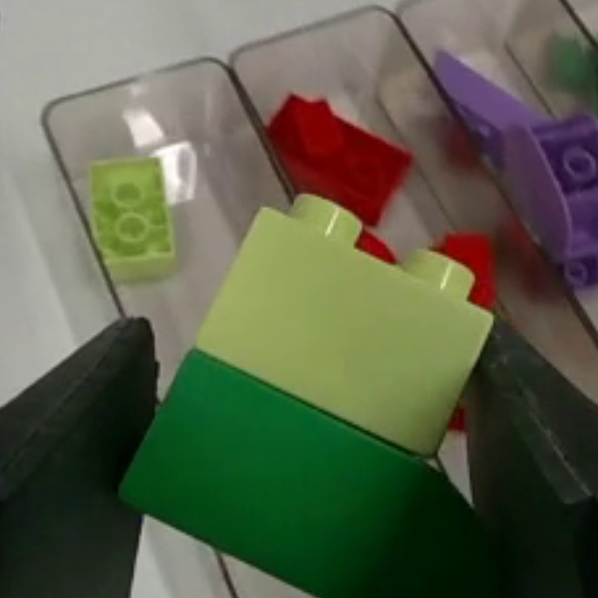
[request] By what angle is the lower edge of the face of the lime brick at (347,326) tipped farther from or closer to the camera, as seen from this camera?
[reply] 8 degrees closer
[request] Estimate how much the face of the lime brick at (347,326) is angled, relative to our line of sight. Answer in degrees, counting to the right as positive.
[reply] 5
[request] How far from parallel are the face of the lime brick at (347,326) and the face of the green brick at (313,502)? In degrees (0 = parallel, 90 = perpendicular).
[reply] 4 degrees
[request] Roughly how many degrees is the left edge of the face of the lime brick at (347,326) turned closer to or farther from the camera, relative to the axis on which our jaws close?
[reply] 5 degrees closer
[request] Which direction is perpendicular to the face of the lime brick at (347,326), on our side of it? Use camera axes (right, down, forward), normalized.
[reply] [0.04, -0.16, -0.99]
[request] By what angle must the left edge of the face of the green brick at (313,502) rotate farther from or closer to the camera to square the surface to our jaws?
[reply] turn it 3 degrees farther from the camera
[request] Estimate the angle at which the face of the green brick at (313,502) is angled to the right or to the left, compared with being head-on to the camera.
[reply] 1 degree right
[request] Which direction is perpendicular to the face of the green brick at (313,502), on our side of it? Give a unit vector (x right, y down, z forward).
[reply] [0.00, -0.10, -1.00]
